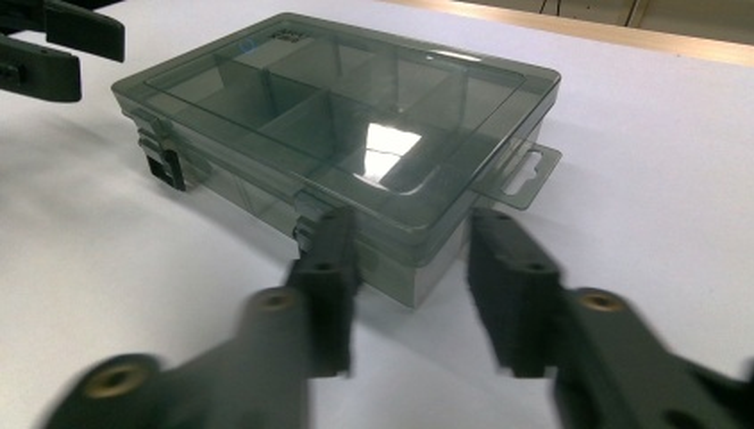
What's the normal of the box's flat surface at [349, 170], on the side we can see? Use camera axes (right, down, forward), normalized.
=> x=-0.01, y=-0.77, z=-0.64
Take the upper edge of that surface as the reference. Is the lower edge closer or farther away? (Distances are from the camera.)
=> Closer.
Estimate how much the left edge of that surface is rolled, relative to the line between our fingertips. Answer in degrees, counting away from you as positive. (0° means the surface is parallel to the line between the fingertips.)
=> 1
